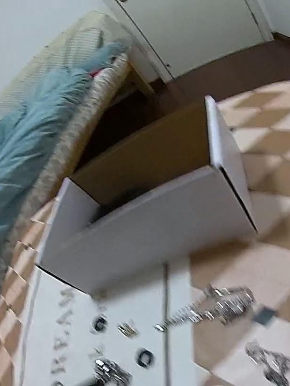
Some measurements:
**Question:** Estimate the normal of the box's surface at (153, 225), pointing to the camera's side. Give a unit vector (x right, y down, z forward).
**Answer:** (-0.07, 0.65, -0.75)

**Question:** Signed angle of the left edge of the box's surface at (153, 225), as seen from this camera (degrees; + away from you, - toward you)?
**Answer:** 3

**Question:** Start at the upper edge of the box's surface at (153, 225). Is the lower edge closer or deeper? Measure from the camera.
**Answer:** Deeper

